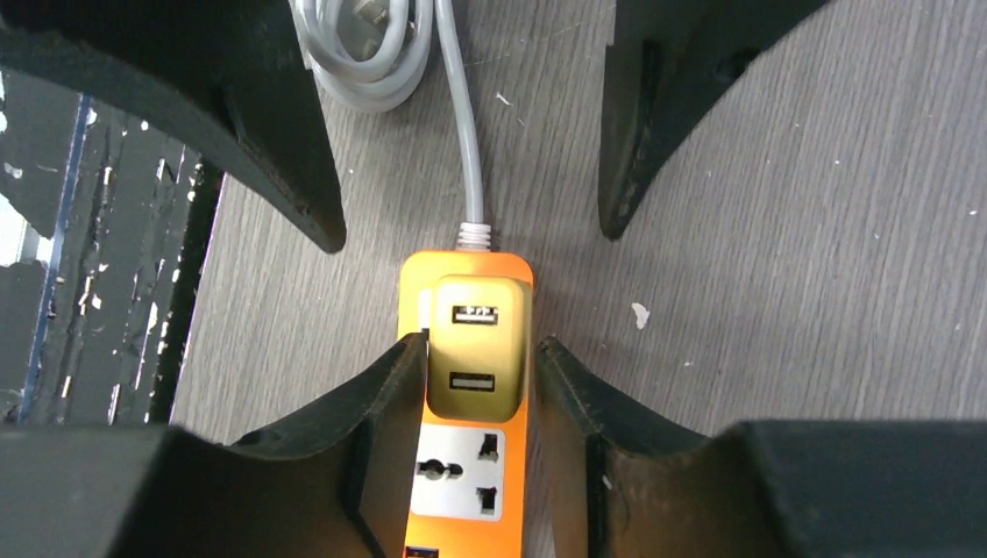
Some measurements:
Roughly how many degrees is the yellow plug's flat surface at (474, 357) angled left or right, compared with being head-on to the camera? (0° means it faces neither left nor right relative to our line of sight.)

Left by 8 degrees.

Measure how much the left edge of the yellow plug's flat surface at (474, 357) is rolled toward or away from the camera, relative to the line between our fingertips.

Away by 6 degrees.

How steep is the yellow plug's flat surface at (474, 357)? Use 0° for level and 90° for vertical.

1 degree.

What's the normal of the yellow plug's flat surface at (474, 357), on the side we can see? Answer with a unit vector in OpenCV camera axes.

x=-0.09, y=-0.02, z=-1.00

